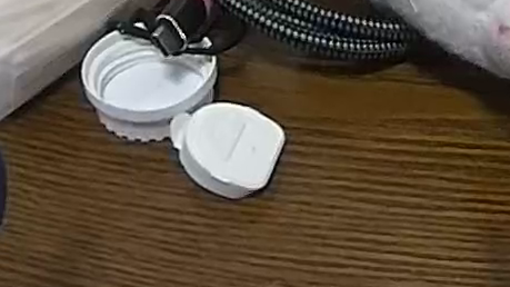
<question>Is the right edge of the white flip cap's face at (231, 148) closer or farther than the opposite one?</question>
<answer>farther</answer>
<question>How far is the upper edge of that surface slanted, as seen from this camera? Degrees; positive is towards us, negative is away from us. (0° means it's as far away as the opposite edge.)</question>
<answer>-33</answer>
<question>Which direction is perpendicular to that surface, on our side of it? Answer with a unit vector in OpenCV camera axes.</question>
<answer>[0.21, -0.54, -0.81]</answer>
